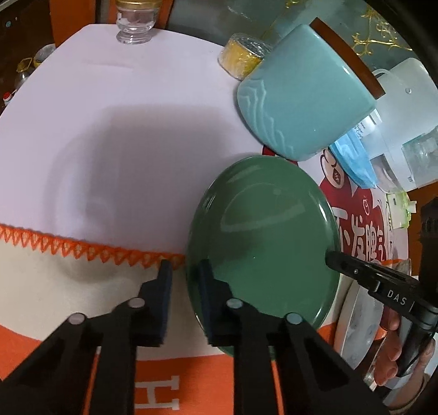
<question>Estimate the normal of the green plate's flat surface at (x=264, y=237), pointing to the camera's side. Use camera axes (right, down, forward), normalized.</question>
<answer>x=0.40, y=-0.12, z=-0.91</answer>
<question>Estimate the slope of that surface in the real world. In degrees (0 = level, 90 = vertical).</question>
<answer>7°</answer>
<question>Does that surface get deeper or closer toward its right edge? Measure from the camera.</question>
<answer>deeper</answer>
